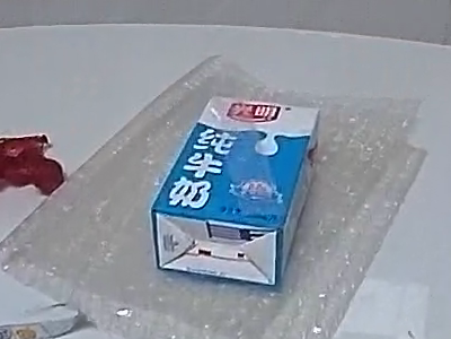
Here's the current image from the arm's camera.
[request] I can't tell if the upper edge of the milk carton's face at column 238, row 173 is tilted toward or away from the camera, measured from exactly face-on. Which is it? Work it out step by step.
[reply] Normal (right, down, forward): [-0.01, -0.80, -0.60]
Result: away from the camera
